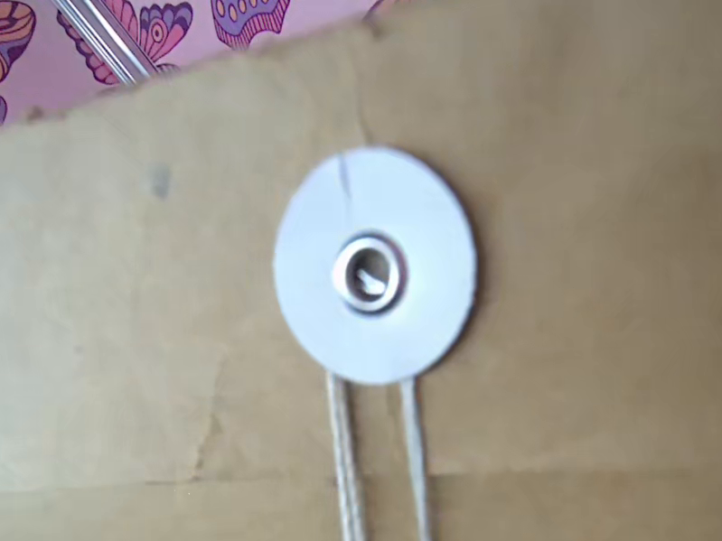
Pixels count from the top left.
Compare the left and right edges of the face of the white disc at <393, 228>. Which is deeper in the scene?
left
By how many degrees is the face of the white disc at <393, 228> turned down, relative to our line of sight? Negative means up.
3
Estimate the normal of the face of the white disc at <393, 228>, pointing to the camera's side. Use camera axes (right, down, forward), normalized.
x=-0.31, y=0.11, z=-0.94
